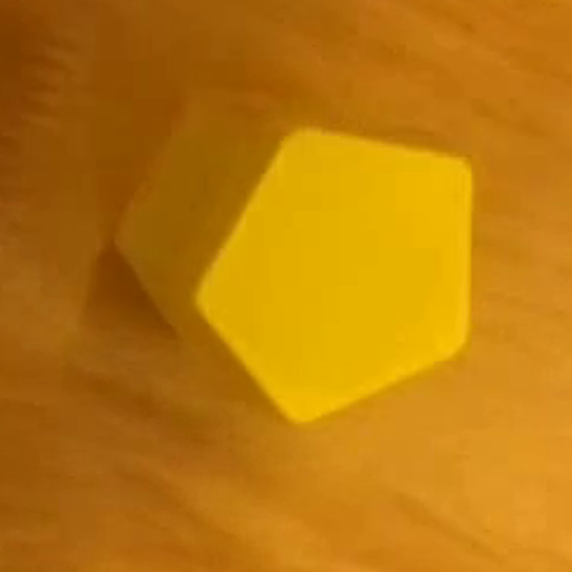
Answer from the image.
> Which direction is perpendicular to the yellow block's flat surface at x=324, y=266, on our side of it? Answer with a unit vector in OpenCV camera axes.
[0.36, 0.18, -0.92]
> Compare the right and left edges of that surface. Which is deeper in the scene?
Right
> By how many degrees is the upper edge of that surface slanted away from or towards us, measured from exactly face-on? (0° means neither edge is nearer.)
Towards by 11 deg
